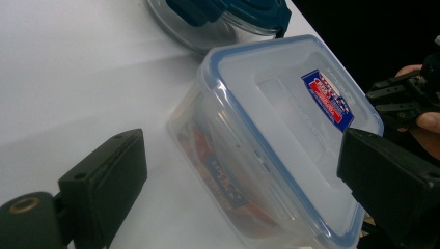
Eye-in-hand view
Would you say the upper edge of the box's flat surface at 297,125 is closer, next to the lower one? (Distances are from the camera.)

No.

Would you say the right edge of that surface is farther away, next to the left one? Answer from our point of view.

Yes.

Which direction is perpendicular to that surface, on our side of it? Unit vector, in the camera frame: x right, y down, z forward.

x=0.55, y=-0.45, z=-0.71

